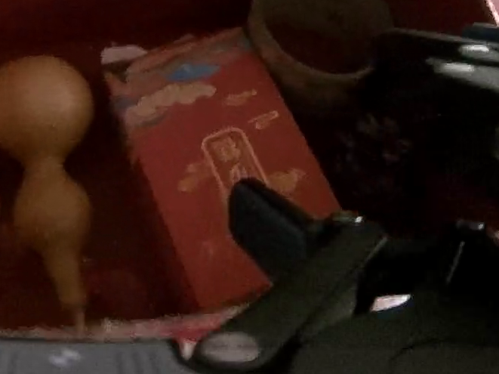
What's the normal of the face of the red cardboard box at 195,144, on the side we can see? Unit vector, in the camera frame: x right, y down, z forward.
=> x=0.18, y=-0.36, z=-0.92
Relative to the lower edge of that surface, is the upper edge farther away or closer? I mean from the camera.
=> Farther away.
